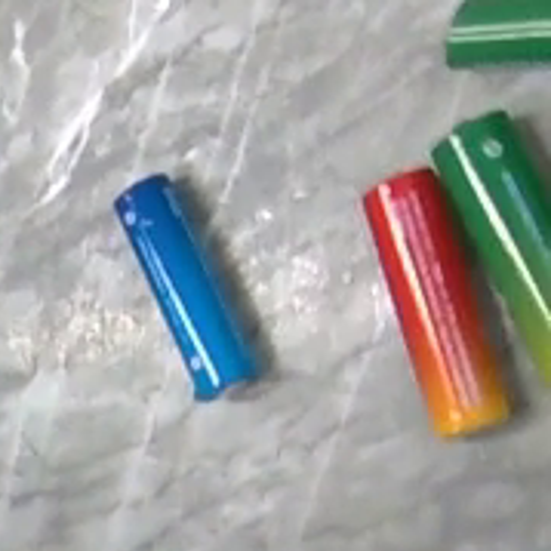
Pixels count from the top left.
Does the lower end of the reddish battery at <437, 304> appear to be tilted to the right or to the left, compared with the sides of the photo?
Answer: Right
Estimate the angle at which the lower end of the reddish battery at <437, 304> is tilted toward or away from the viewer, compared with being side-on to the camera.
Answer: Toward by 10°
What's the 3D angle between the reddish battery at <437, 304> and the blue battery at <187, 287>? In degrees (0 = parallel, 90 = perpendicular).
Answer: 7°
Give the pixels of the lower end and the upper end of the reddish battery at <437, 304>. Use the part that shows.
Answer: <476, 432> and <397, 175>
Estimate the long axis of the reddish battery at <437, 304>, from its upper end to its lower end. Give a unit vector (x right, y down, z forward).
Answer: (0.33, 0.92, -0.23)
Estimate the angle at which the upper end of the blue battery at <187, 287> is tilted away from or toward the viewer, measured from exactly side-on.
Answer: Away by 16°
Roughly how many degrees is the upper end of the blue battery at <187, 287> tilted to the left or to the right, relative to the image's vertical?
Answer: Left by 25°
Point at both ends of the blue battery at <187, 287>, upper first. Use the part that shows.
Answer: <137, 182> and <236, 390>
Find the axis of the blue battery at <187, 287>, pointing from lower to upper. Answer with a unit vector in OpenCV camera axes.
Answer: (-0.44, -0.86, 0.26)
